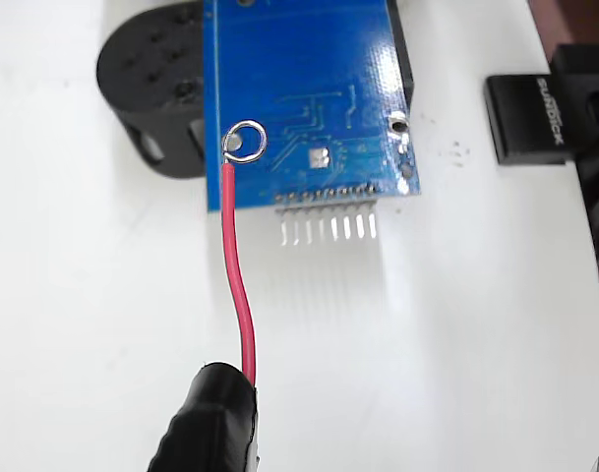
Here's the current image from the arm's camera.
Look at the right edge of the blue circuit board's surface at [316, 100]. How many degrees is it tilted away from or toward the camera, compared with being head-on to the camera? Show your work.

Normal (right, down, forward): x=-0.06, y=-0.32, z=-0.95
Result: 2° toward

